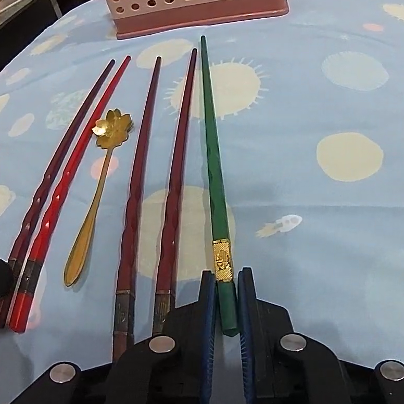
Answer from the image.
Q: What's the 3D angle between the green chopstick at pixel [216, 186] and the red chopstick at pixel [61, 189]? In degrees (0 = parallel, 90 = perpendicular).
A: 9 degrees
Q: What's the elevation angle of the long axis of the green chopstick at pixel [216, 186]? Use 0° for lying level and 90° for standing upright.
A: 0 degrees
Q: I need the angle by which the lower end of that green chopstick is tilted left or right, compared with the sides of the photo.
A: Right by 5 degrees
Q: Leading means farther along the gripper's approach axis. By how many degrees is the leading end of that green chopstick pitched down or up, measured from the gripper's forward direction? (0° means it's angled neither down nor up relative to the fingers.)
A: Up by 38 degrees
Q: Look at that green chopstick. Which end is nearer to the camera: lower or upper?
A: The lower end
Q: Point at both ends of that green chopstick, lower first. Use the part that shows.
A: [230, 336] and [203, 36]
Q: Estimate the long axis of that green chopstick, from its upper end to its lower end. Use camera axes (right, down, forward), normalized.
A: x=0.04, y=0.80, z=-0.60
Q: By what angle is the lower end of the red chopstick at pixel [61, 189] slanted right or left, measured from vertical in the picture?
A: Left by 22 degrees
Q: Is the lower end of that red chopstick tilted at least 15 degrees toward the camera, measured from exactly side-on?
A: Yes
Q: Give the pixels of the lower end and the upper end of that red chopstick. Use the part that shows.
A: [15, 332] and [129, 56]
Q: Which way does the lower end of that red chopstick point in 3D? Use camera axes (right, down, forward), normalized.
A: x=-0.11, y=0.82, z=-0.57
